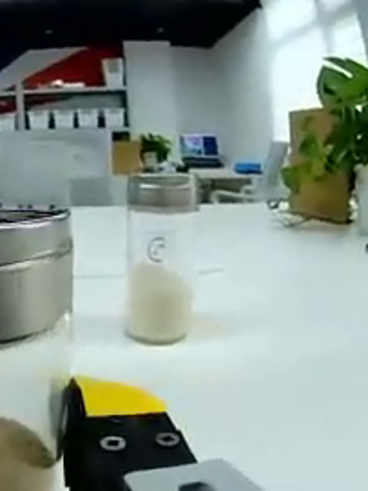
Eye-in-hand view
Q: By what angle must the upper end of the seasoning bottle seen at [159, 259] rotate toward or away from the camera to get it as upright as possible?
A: turn it away from the camera by 2 deg
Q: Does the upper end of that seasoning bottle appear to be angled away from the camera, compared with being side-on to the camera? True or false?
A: false
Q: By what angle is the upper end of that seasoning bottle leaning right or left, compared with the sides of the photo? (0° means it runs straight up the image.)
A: 0 deg
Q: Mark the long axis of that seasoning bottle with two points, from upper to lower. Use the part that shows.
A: [157, 174] and [156, 343]
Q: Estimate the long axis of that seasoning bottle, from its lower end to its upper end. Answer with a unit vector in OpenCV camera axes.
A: x=0.00, y=-0.97, z=-0.26
